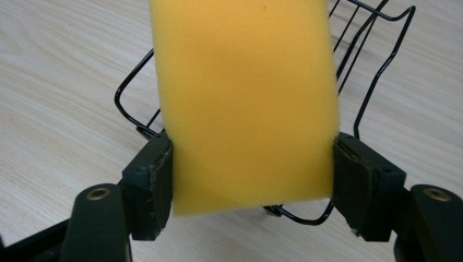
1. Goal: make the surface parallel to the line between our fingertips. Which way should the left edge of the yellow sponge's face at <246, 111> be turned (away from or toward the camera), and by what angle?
turn it away from the camera by 1 deg
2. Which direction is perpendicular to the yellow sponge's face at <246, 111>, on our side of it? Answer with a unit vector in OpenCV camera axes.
(0.02, 0.09, -1.00)
